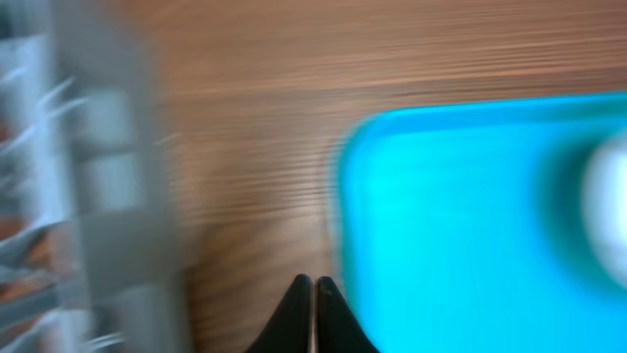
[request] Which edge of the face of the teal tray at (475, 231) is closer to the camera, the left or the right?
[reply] The left edge
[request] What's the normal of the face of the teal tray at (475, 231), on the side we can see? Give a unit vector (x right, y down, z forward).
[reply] [0.08, -0.08, -0.99]
